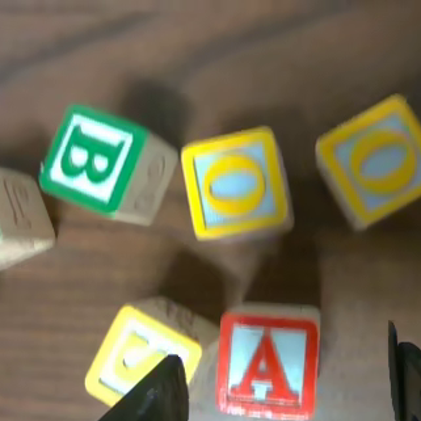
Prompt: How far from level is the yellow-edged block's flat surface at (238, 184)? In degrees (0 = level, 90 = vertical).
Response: 1 deg

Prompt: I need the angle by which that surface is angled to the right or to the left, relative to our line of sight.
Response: 11 deg to the left

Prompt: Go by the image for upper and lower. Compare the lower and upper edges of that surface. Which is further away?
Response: the upper edge

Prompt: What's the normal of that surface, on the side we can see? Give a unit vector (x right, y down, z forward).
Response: (-0.25, -0.11, -0.96)

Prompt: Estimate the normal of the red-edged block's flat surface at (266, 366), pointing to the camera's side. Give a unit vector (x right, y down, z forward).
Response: (-0.25, -0.12, -0.96)

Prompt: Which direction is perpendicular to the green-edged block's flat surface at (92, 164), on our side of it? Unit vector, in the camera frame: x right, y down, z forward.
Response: (-0.25, -0.11, -0.96)

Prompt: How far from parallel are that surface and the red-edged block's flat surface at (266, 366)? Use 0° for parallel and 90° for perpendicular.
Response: 0 deg

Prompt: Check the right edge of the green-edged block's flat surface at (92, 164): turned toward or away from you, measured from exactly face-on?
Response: toward me

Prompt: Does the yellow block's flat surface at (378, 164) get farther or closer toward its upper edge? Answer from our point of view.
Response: farther

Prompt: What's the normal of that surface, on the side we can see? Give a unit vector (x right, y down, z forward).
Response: (-0.27, -0.10, -0.96)

